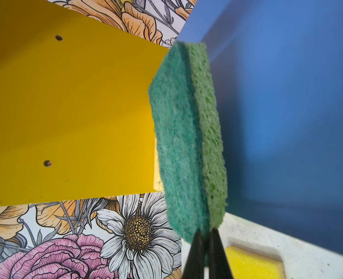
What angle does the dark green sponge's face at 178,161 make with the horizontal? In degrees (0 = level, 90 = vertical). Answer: 9 deg
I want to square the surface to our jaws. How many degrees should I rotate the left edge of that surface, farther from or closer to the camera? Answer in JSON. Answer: {"turn": "closer", "degrees": 53}
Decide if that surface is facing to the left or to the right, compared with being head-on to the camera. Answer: left
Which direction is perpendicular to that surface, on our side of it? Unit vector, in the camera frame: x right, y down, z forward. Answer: [-0.91, 0.06, -0.42]
